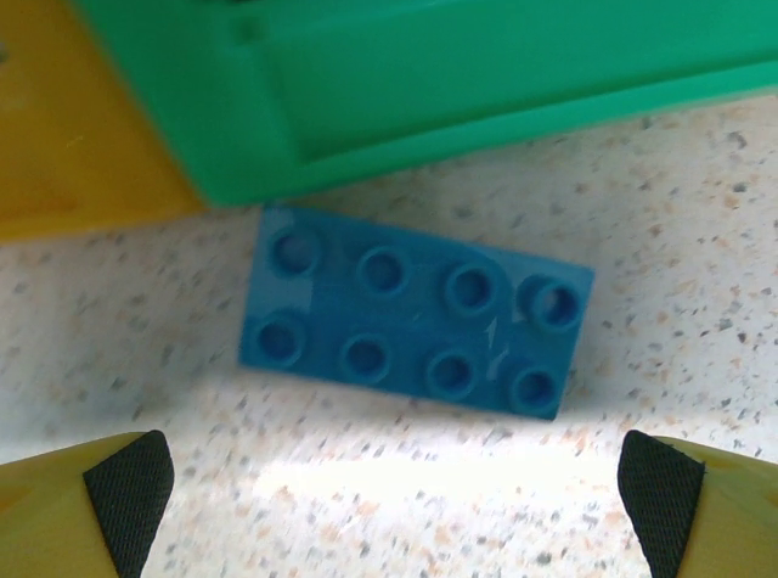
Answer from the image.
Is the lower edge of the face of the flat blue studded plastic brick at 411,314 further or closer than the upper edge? Further.
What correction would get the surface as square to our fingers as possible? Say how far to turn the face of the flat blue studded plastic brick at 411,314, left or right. Turn it 4 deg left.
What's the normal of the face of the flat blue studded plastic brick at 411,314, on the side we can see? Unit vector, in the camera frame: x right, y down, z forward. (0.04, 0.15, -0.99)
